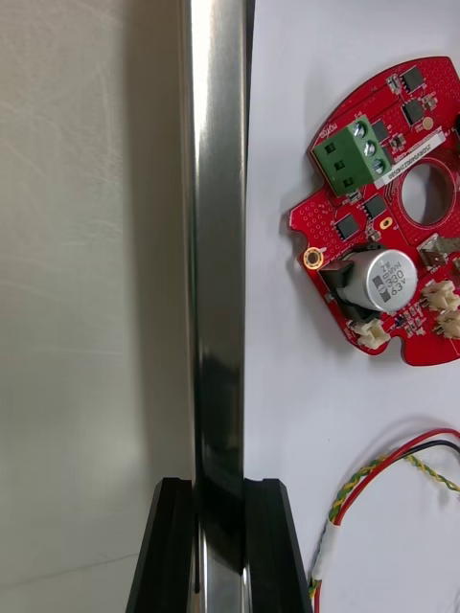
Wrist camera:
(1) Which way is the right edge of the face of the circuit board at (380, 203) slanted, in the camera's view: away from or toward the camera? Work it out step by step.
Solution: Normal (right, down, forward): (0.30, 0.21, -0.93)
Result: Away
